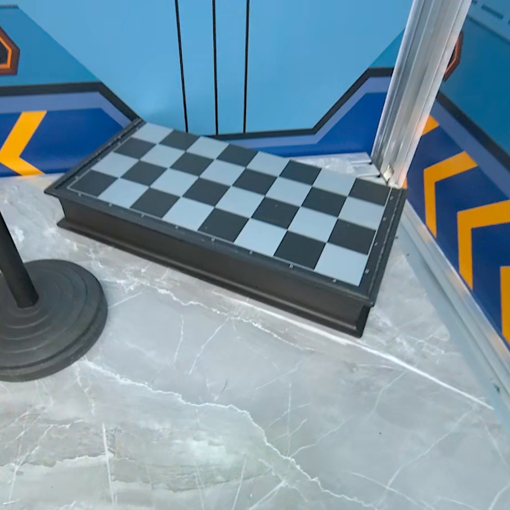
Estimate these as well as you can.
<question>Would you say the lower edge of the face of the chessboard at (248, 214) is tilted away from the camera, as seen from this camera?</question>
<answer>no</answer>
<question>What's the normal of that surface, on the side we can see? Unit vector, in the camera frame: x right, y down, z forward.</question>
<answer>(0.04, -0.75, -0.66)</answer>
